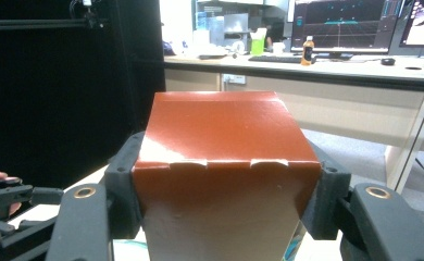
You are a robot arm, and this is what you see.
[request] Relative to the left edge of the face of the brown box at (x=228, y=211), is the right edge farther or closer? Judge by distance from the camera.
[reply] Farther.
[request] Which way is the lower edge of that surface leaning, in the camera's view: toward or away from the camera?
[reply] Away from the camera.
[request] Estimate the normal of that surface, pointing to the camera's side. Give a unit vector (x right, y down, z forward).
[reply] (0.08, 0.54, -0.84)
